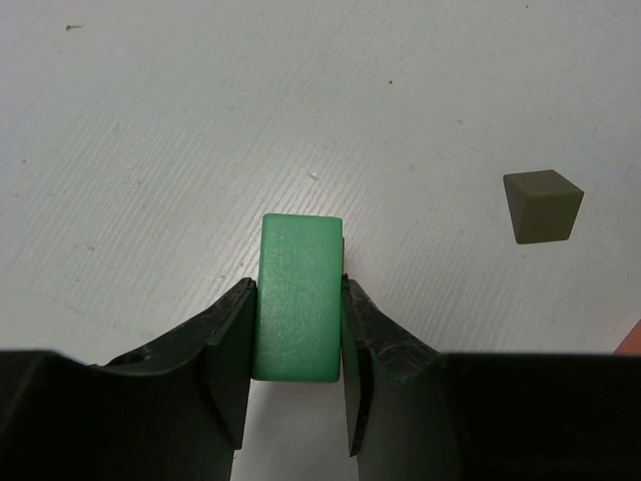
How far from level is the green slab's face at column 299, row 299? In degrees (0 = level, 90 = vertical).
3°.
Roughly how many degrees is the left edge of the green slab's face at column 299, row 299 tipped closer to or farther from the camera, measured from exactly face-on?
0°.
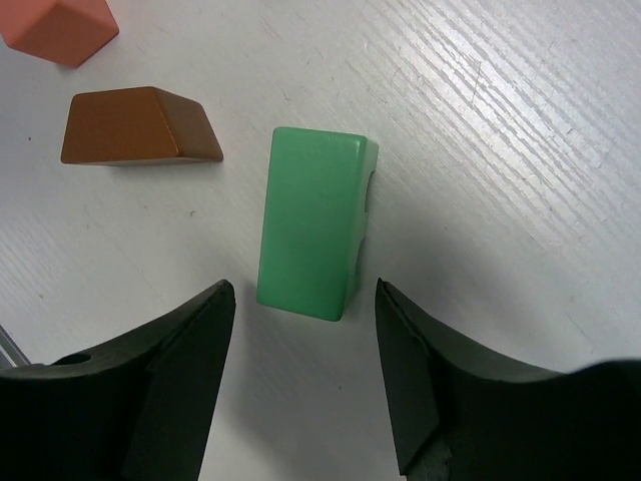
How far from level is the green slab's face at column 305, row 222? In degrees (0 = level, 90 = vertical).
2°.
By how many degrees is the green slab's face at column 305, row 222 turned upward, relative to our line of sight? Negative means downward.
-4
